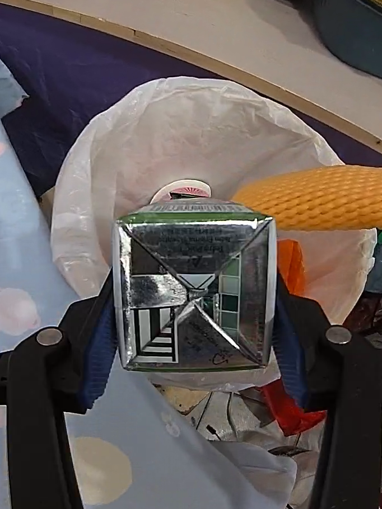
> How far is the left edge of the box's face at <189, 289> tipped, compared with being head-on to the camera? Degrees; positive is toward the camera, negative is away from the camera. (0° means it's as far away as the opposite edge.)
0
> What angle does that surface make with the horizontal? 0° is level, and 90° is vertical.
28°.
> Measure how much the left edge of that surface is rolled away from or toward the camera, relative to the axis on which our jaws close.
0°.
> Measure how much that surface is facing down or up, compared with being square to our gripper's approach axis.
26° up.
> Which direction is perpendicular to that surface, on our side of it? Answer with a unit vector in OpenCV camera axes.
x=0.01, y=0.04, z=-1.00
